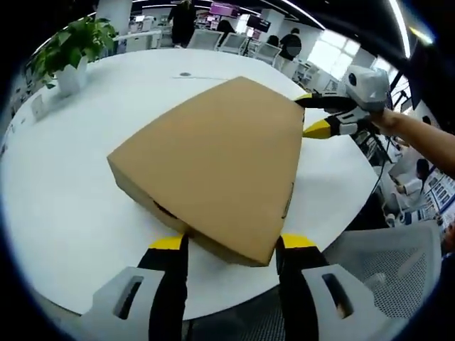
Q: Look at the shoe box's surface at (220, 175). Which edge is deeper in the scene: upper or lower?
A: Upper.
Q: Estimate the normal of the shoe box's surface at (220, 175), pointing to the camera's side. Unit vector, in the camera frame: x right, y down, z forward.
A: [0.24, -0.56, -0.80]
